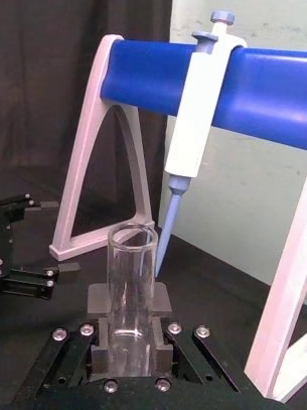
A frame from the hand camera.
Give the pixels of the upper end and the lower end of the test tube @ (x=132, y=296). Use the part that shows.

(x=135, y=224) and (x=128, y=377)

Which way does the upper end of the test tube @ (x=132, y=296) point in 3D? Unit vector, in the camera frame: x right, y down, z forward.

(0.06, -0.95, -0.30)

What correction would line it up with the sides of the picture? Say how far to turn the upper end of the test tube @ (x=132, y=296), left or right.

turn it left by 3°

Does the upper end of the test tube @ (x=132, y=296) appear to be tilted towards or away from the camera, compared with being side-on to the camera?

towards

